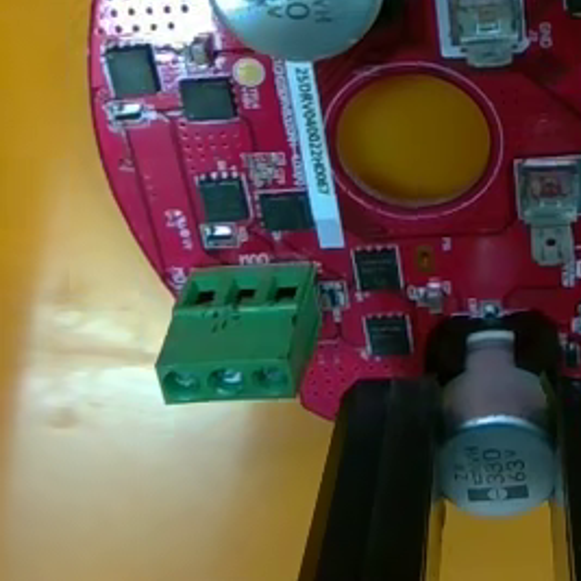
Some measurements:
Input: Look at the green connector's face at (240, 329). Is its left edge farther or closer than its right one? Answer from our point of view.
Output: farther
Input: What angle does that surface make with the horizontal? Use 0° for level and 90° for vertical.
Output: 80 degrees
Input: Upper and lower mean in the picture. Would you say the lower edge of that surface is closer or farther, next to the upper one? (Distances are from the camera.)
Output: closer
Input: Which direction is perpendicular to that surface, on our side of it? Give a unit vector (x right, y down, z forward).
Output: [-0.09, -0.75, -0.66]
